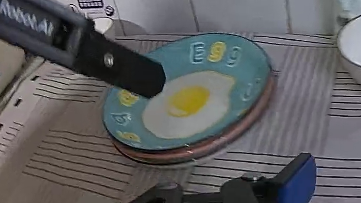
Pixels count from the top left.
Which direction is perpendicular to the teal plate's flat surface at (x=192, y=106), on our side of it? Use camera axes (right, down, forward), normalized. x=-0.32, y=-0.77, z=-0.56
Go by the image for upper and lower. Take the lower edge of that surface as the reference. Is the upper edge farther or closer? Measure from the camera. farther
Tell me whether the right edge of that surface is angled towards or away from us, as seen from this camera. towards
